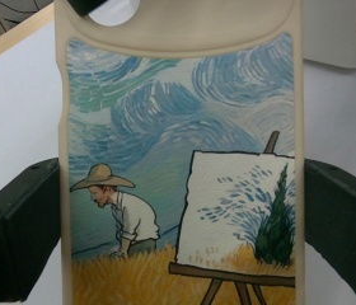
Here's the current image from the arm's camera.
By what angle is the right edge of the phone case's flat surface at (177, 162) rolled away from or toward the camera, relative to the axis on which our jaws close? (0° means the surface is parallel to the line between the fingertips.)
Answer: toward the camera by 2°
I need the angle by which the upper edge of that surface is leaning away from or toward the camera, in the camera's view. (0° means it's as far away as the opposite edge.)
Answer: away from the camera by 2°
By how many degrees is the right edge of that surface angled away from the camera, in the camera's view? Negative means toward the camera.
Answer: 3
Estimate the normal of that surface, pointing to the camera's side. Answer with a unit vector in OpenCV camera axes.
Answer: [0.05, -0.06, -1.00]
